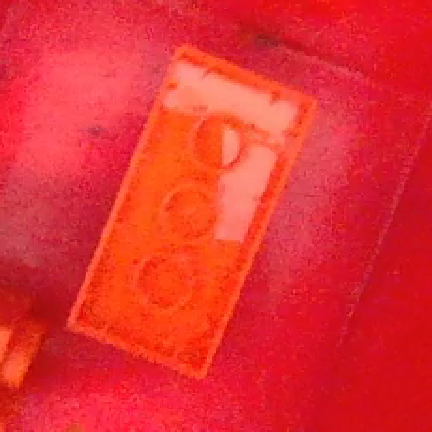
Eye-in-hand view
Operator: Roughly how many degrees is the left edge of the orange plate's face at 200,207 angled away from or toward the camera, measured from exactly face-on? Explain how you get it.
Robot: Normal (right, down, forward): (0.08, 0.08, -0.99)
Result: 4 degrees toward
